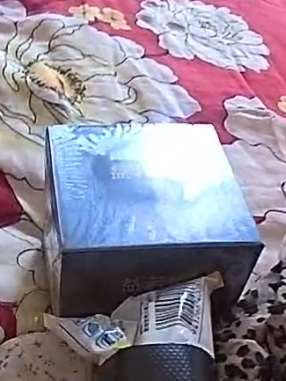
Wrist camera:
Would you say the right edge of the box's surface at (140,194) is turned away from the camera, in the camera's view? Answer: Yes
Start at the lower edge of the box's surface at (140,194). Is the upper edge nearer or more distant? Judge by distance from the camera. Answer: More distant
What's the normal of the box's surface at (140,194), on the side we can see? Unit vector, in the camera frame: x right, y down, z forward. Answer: [0.14, -0.72, -0.68]
